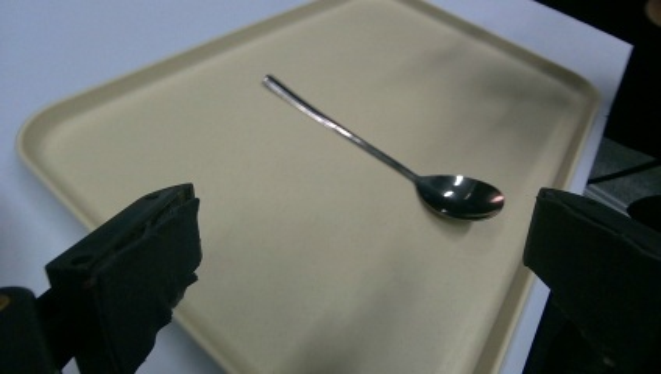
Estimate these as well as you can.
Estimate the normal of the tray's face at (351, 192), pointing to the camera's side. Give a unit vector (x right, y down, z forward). x=0.16, y=-0.61, z=-0.77
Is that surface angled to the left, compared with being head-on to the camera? no
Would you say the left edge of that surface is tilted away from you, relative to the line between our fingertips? no
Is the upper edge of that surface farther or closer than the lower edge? farther
